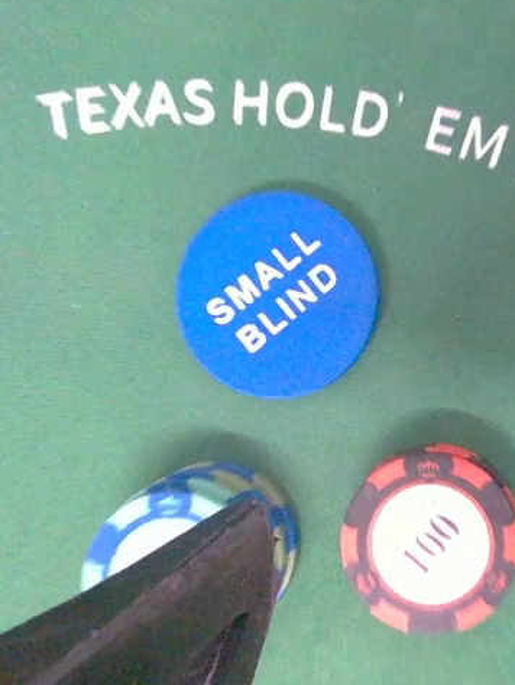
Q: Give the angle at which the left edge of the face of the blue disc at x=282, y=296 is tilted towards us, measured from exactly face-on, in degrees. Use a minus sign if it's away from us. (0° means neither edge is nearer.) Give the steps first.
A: Normal (right, down, forward): [-0.36, 0.01, -0.93]
Result: -19
